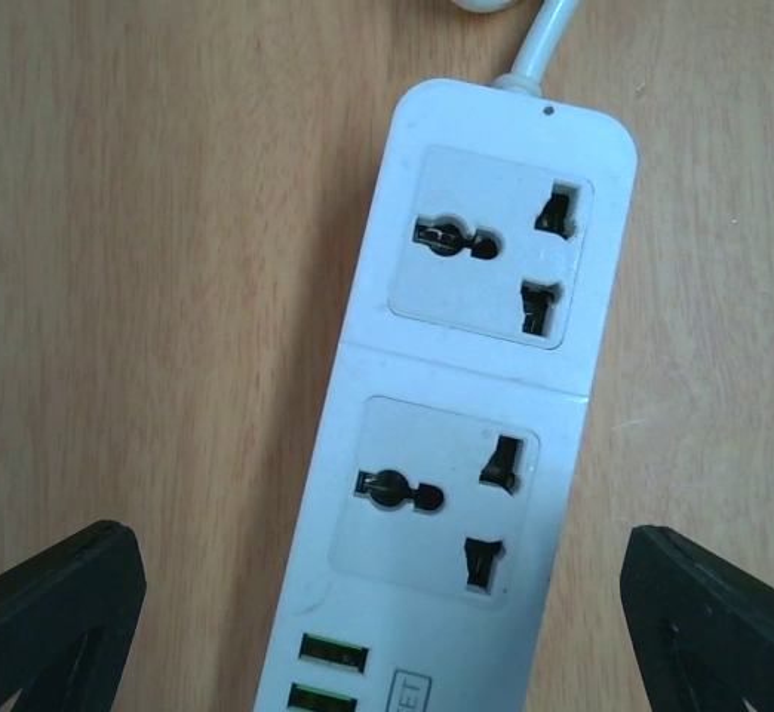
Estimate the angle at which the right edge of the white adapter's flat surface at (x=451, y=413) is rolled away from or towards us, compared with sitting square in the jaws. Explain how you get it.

Normal (right, down, forward): [-0.01, -0.05, -1.00]
Line between the fingertips: [1.00, 0.01, 0.00]
Result: 0°.

